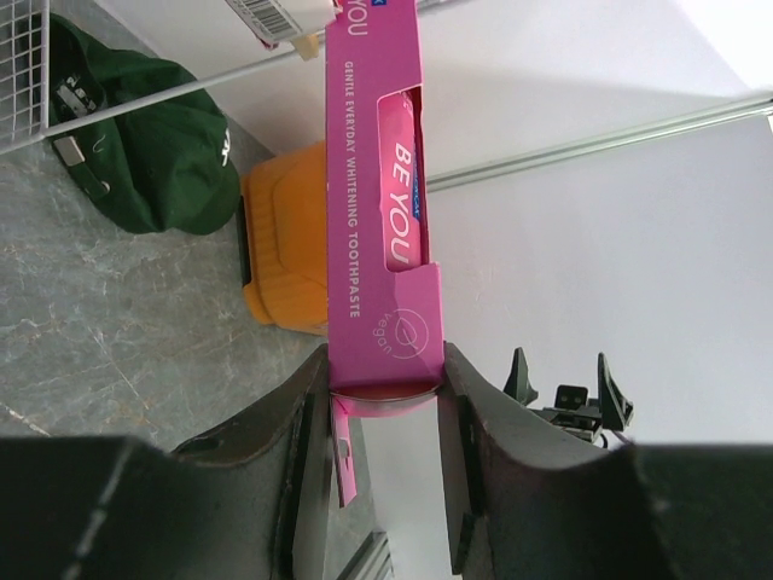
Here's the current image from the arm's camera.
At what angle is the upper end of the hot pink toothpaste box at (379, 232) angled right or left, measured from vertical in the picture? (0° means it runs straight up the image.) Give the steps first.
Ends: upper (373, 0); lower (384, 441)
Result: Left by 1°
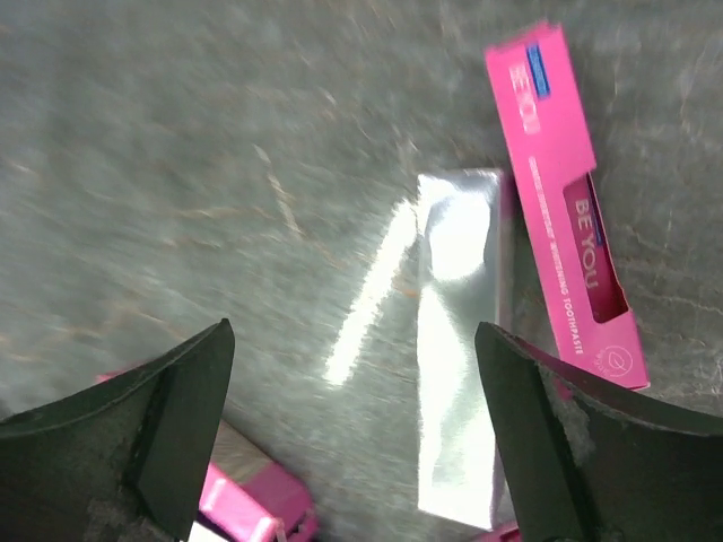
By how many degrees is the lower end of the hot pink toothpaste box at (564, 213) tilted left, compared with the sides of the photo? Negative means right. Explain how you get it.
Ends: lower (604, 392); upper (521, 32)
Result: -13
